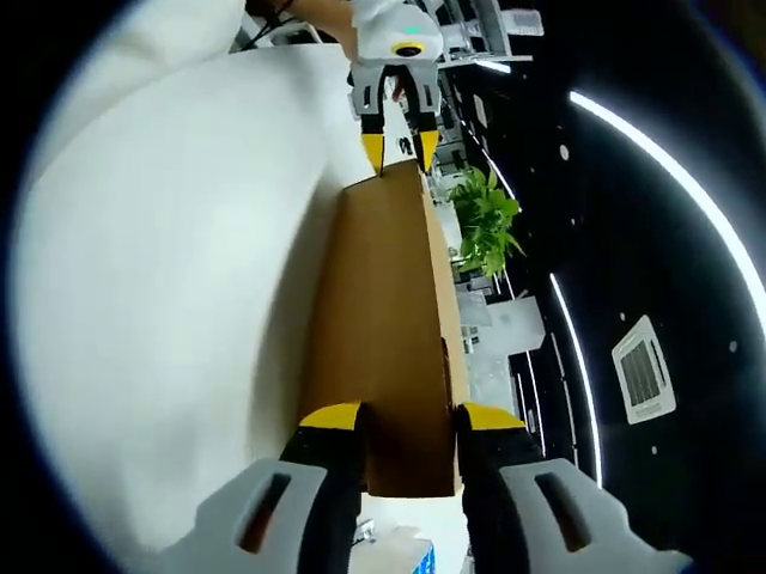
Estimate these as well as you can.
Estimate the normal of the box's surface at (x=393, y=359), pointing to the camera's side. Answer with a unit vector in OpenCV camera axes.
[-0.43, -0.57, -0.70]
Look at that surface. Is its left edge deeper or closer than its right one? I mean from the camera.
deeper
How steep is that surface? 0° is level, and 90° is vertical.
87°
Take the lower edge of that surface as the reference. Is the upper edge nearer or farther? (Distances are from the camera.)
farther
